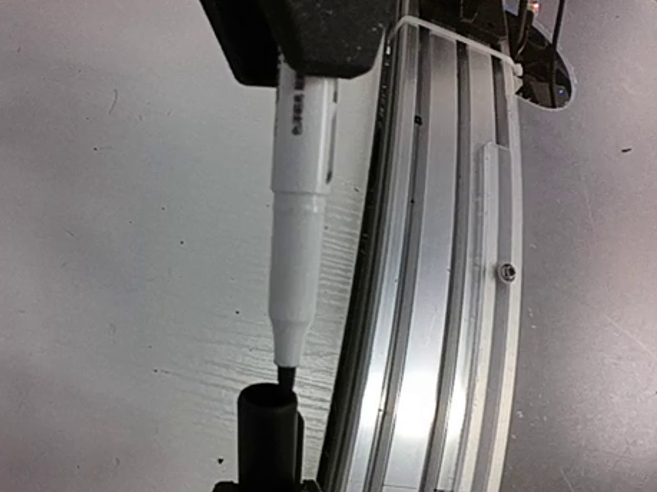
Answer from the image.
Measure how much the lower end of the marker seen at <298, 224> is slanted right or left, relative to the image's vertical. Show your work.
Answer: Ends: lower <285, 384>; upper <309, 63>
Result: 4° left
